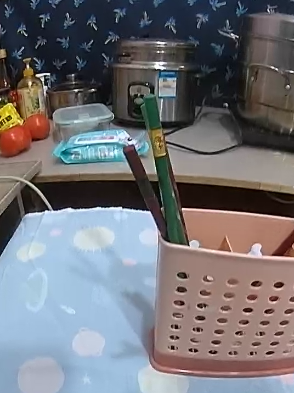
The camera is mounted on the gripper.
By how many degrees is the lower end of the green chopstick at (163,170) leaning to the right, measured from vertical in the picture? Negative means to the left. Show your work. Ends: lower (178,247); upper (147,95)
Result: 12
